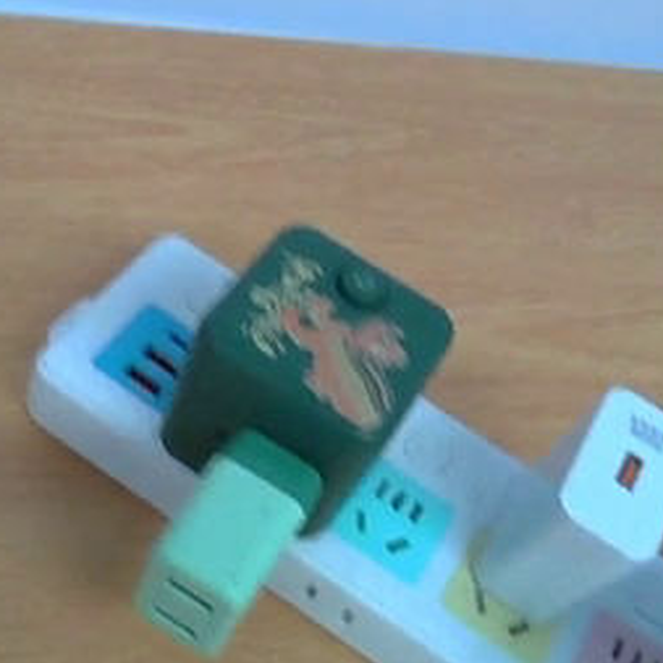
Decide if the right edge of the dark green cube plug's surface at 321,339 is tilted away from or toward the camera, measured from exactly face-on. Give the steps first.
Normal (right, down, forward): (0.31, -0.60, -0.74)
Result: away

